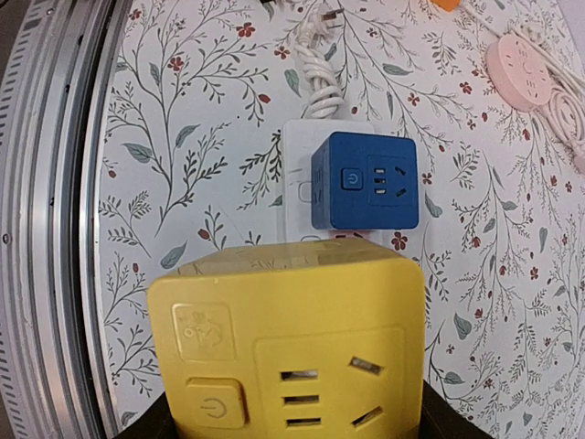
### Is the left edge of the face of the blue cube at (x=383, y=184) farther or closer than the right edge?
Closer

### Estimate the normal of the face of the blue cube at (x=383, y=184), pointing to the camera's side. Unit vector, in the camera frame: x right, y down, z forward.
(0.13, -0.02, -0.99)

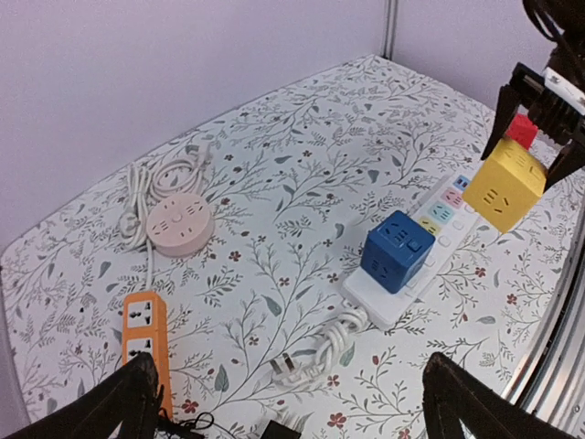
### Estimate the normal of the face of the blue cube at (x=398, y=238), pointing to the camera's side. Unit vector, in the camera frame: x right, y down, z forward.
(-0.05, -0.64, -0.77)

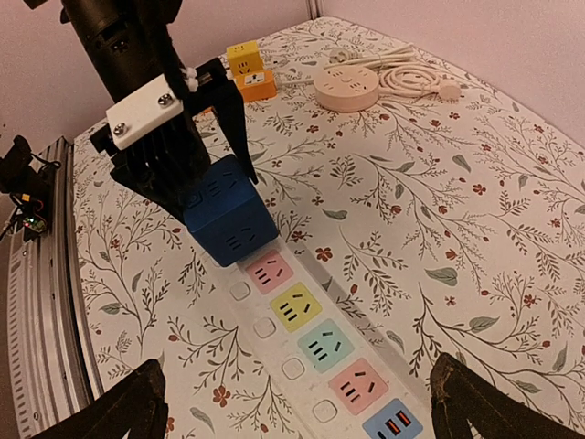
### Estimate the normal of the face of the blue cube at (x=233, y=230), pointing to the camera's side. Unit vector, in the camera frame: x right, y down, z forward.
(0.45, 0.66, -0.60)

